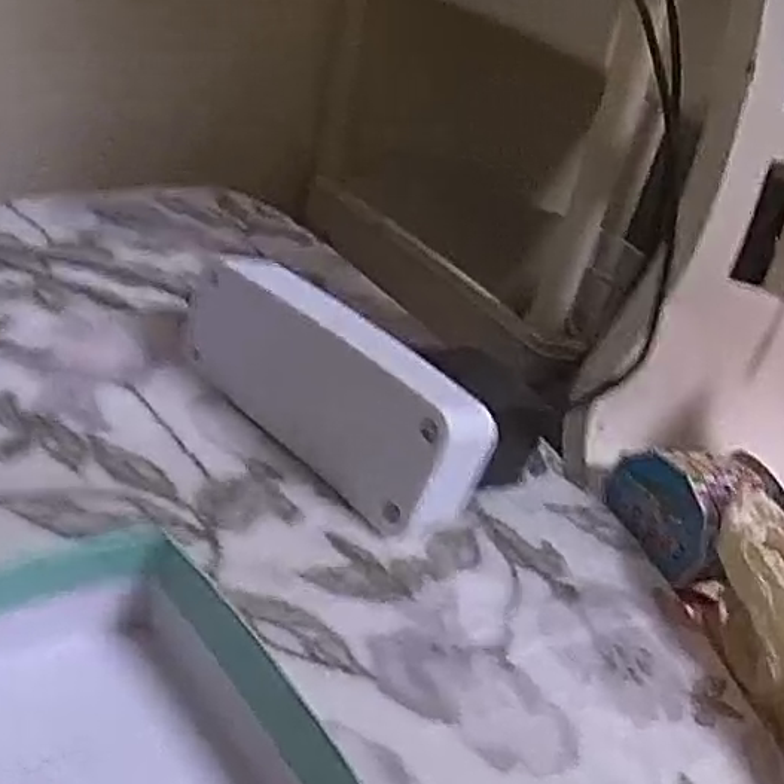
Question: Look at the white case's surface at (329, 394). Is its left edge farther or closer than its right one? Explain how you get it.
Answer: Normal (right, down, forward): [-0.59, 0.04, -0.81]
Result: farther

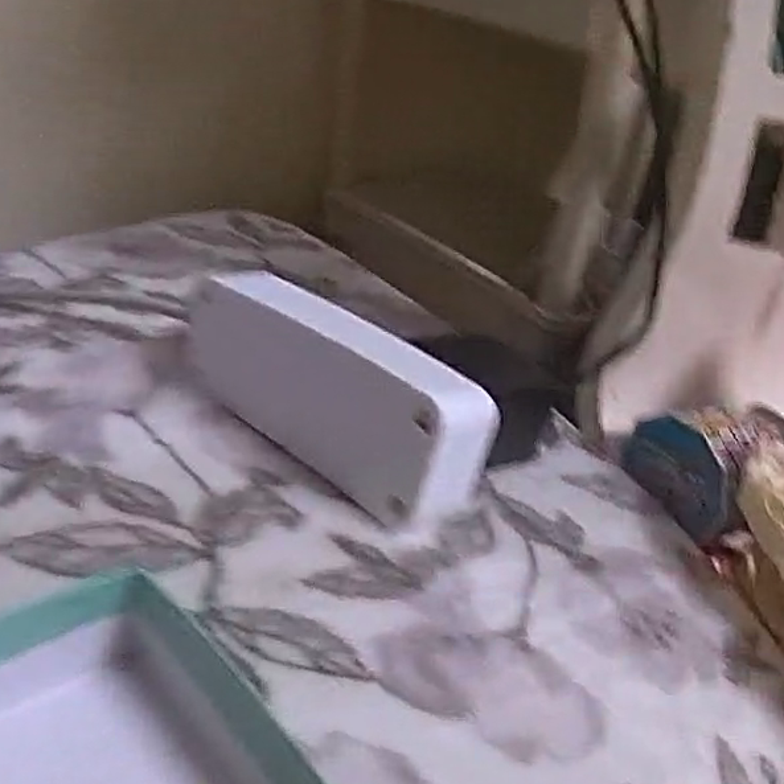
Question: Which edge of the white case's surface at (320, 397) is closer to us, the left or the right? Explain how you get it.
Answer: Normal (right, down, forward): [-0.63, 0.11, -0.77]
Result: the right edge

